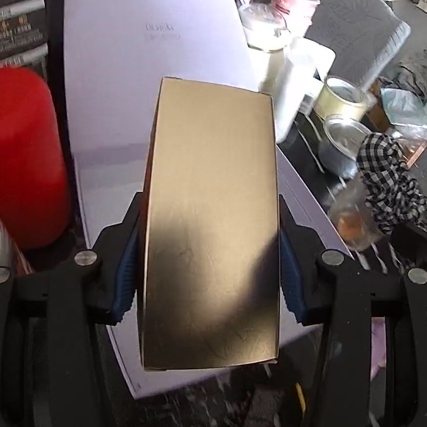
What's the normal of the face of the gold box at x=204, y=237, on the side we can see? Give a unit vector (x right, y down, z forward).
x=0.26, y=-0.10, z=-0.96
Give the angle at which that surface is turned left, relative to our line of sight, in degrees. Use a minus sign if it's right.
-14
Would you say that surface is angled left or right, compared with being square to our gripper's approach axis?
Right.
